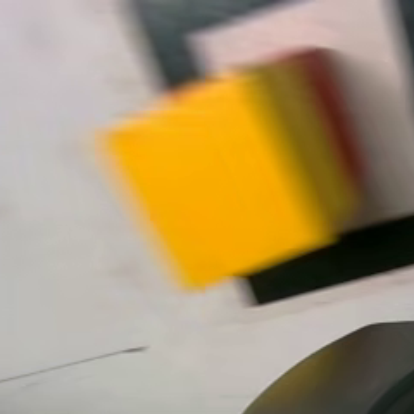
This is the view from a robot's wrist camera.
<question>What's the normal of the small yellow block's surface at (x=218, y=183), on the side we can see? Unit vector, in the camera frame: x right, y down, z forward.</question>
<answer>(-0.30, 0.23, -0.93)</answer>
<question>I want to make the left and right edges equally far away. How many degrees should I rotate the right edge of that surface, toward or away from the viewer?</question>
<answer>Turn it 17 degrees away from the viewer</answer>
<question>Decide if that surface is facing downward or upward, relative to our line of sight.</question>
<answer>Downward</answer>
